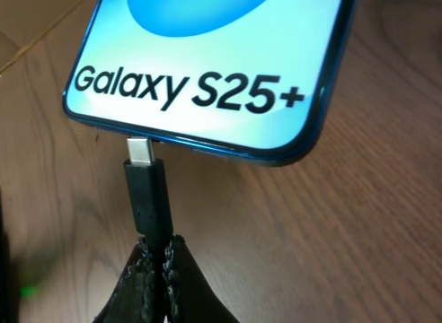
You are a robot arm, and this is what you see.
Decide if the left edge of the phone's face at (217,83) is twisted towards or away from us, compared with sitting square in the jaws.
Away.
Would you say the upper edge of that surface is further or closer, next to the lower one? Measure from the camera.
Further.
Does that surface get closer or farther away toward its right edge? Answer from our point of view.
Closer.
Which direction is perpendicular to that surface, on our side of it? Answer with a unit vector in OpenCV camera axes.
[-0.24, -0.24, -0.94]
